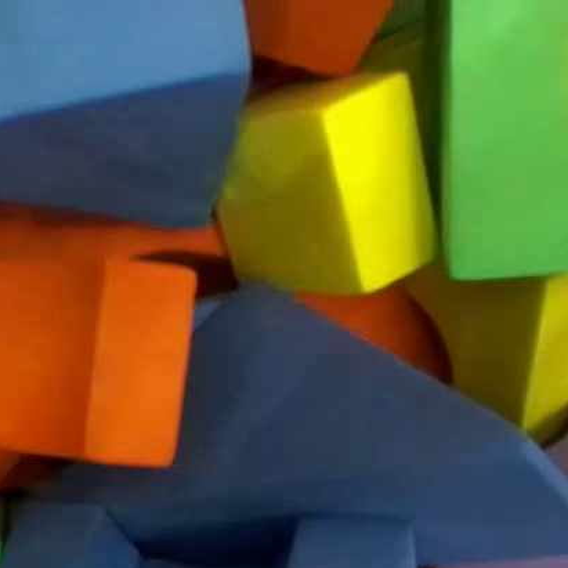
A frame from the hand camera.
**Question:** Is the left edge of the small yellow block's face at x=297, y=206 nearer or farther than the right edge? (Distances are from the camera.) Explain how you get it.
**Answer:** Normal (right, down, forward): x=-0.71, y=0.38, z=-0.60
Result: Farther.

